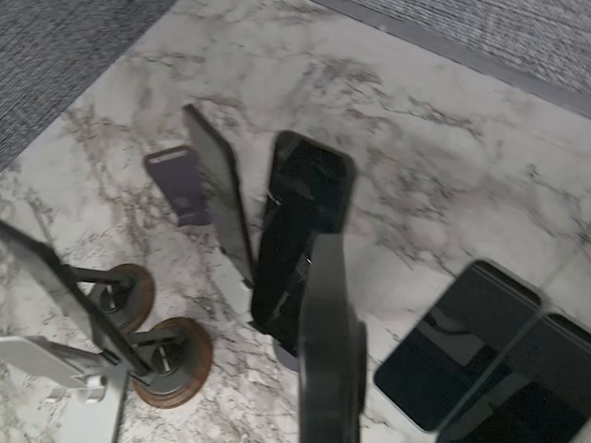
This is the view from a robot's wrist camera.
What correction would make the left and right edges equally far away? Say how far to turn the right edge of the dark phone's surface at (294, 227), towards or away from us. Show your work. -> Normal (right, down, forward): x=-0.68, y=0.11, z=-0.72
Result: turn it 43 deg away from us
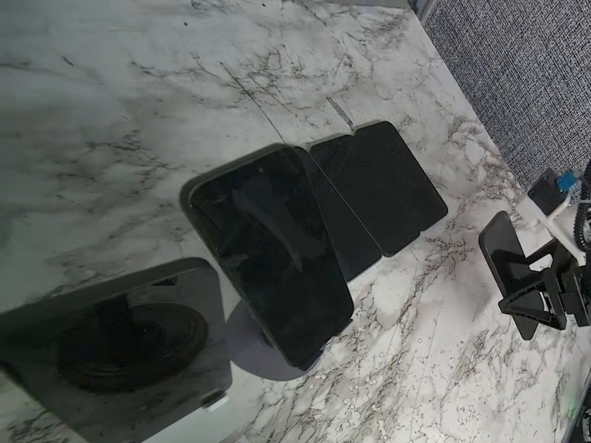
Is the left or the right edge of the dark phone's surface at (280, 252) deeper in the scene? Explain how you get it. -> Normal (right, down, forward): x=0.62, y=0.22, z=-0.76
Result: the right edge
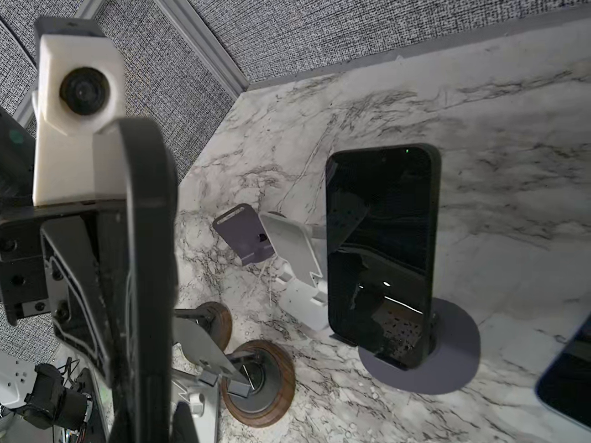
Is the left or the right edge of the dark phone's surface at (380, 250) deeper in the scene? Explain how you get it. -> Normal (right, down, forward): x=-0.69, y=0.21, z=-0.69
Result: the left edge
